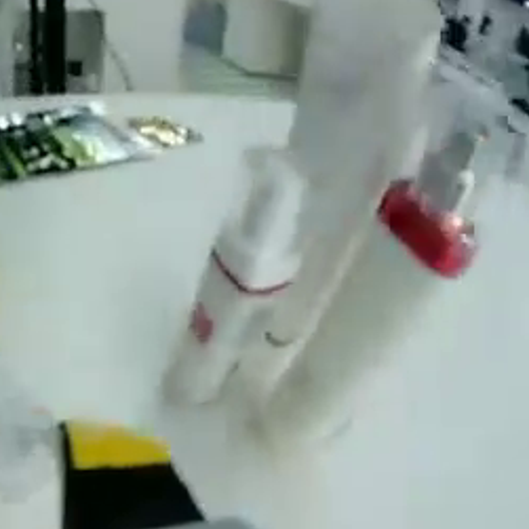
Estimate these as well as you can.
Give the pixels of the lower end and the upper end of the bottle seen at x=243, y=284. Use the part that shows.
x=178, y=407 and x=293, y=154

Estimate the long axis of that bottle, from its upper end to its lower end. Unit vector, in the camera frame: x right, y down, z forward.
(-0.38, 0.80, 0.47)

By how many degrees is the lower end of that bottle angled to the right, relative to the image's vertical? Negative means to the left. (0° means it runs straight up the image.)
-24

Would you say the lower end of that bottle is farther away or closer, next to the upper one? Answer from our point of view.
Farther away.

